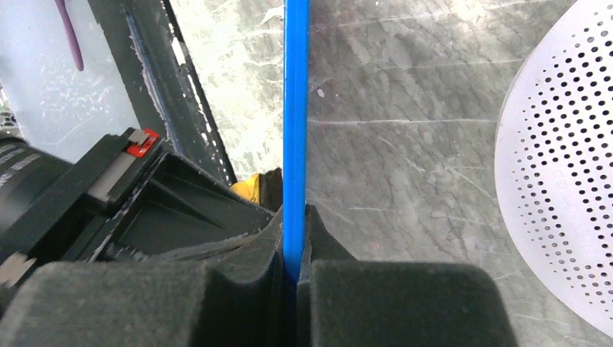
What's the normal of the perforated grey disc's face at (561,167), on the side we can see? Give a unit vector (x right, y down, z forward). (-0.51, 0.22, -0.83)
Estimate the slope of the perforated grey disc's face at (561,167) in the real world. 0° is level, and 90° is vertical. 0 degrees
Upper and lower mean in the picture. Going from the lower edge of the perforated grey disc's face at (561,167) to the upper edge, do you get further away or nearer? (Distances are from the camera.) Nearer
